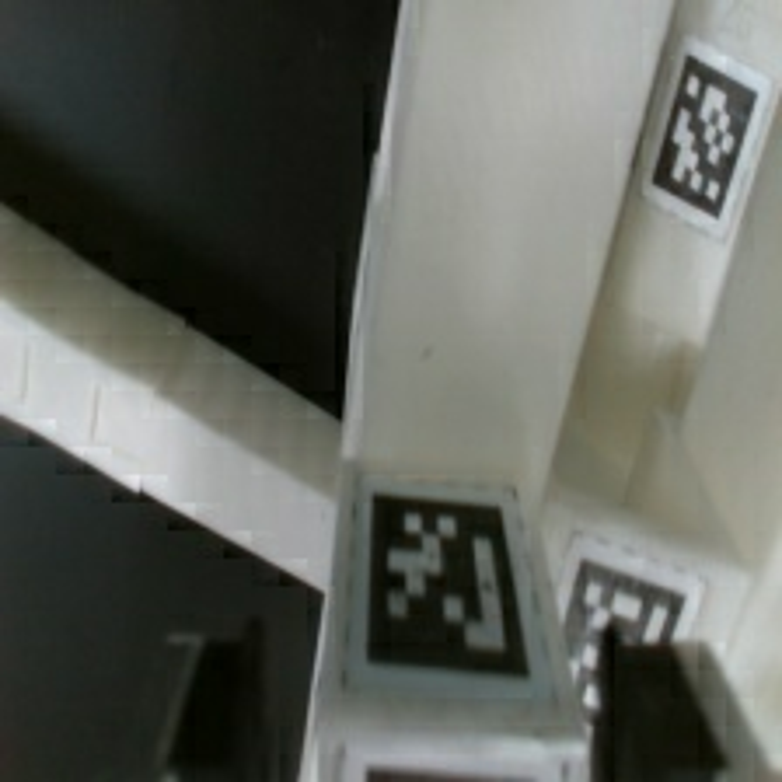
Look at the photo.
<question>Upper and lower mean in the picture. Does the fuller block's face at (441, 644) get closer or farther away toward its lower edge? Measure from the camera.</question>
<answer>closer</answer>
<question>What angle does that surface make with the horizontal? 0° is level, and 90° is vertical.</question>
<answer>86 deg</answer>
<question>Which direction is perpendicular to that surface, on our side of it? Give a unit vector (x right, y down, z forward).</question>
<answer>x=0.04, y=-0.86, z=-0.51</answer>
